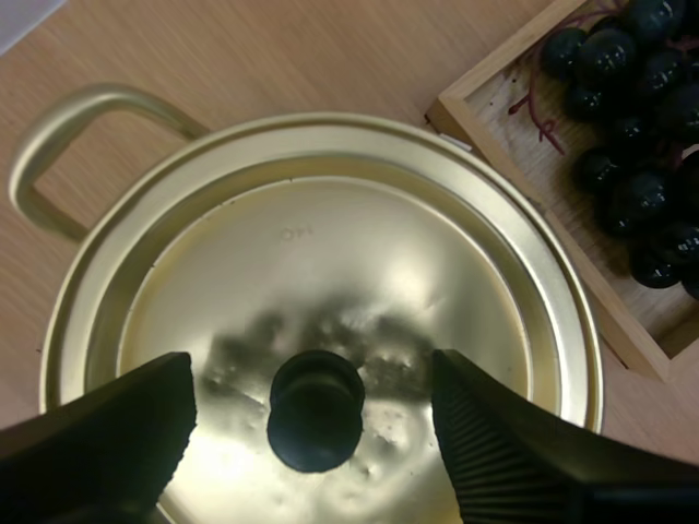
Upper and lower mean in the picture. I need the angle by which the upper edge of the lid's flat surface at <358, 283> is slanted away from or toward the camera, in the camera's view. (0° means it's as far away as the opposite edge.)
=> 0 deg
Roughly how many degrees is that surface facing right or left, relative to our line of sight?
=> 0 deg
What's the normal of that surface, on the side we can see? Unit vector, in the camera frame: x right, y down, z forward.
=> (-0.02, -0.05, -1.00)
